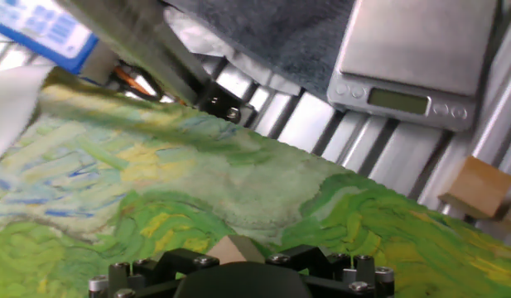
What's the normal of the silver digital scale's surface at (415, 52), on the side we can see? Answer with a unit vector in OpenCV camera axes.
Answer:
[-0.21, -0.24, -0.95]
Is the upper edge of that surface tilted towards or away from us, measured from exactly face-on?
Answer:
Away.
